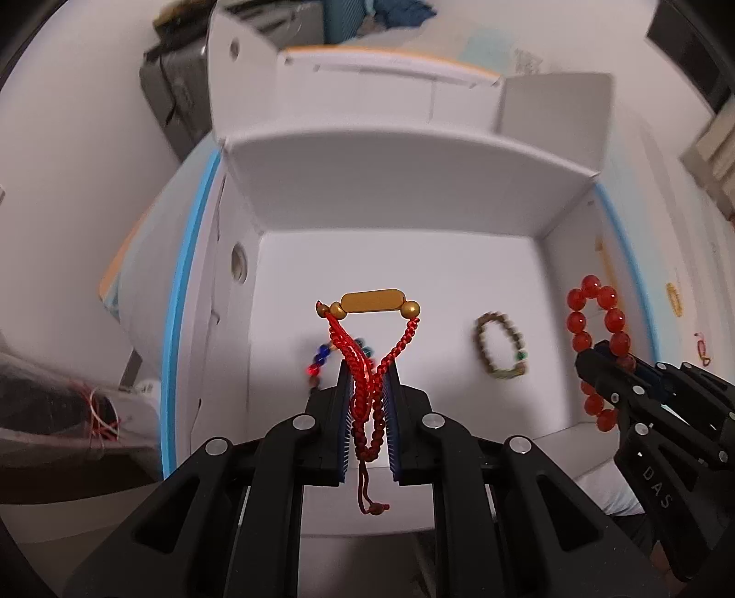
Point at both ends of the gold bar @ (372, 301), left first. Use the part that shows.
(340, 304) and (405, 298)
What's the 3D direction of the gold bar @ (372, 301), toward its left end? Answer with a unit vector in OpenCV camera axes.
[-0.90, 0.09, 0.42]
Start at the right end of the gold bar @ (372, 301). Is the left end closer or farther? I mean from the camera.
farther
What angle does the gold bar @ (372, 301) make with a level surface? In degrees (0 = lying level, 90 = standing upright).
29 degrees
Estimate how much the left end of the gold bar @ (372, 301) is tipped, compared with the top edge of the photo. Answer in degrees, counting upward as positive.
-6
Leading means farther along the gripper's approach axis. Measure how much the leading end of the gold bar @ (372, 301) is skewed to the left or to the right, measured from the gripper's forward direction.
66 degrees to the left
